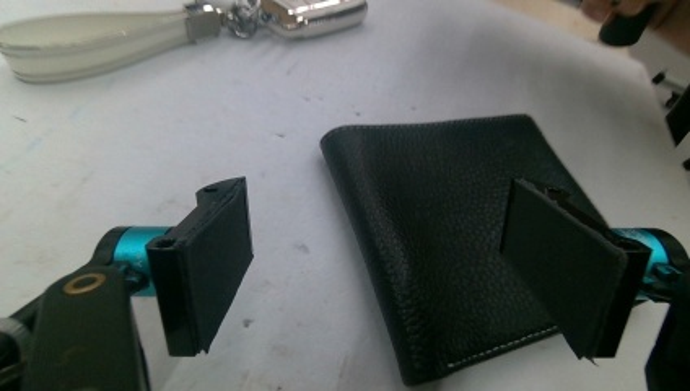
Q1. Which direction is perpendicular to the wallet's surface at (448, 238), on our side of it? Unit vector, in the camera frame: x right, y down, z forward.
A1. x=0.22, y=-0.54, z=-0.81

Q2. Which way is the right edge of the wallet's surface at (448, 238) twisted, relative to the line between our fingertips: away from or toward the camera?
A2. away

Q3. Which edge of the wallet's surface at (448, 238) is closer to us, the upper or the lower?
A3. lower

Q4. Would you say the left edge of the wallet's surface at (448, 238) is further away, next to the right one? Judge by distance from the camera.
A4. no

